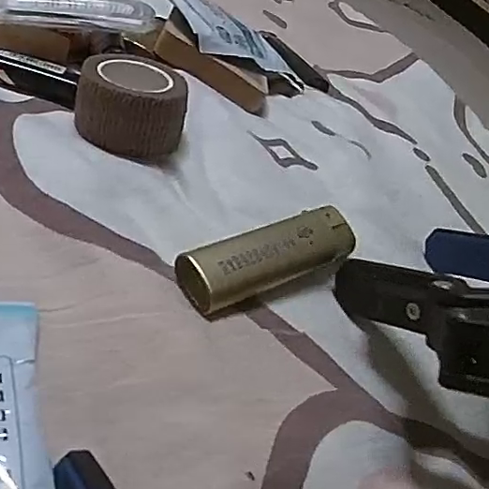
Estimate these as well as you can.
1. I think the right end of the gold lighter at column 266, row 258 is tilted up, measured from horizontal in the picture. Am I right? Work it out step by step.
Ends: right column 351, row 224; left column 180, row 291
Result: Yes.
